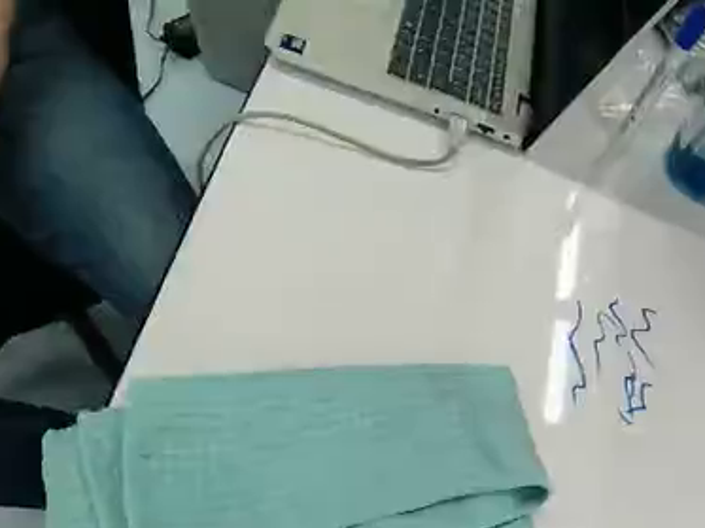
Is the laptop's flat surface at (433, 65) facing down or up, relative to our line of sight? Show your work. Normal (right, down, forward): (0.09, -0.64, -0.76)
Result: Up
